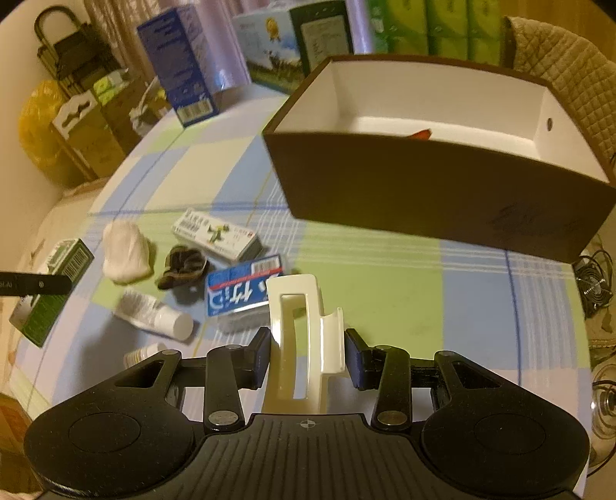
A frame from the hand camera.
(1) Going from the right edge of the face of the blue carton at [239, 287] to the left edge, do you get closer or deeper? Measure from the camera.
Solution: Deeper.
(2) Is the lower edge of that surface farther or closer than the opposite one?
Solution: Closer.
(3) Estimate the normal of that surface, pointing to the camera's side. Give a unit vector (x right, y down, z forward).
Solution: x=-0.20, y=-0.62, z=-0.76
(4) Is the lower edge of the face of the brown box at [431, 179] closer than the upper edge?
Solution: No.
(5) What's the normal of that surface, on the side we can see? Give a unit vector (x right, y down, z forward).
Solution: x=-0.30, y=0.82, z=-0.49
